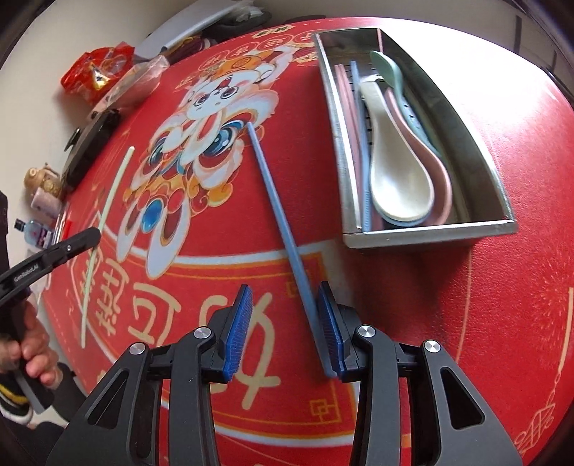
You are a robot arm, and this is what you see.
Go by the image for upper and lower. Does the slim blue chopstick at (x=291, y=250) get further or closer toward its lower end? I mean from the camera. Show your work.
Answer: Ends: lower (x=332, y=377); upper (x=248, y=122)
Axis, upper to lower (right, down, forward): (0.28, 0.86, -0.43)
Result: closer
